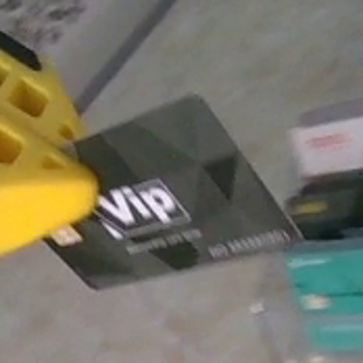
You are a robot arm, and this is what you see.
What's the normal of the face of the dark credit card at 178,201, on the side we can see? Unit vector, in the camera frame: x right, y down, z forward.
(-0.34, 0.65, -0.68)
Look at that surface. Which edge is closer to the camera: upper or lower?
upper
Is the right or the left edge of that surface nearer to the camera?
right
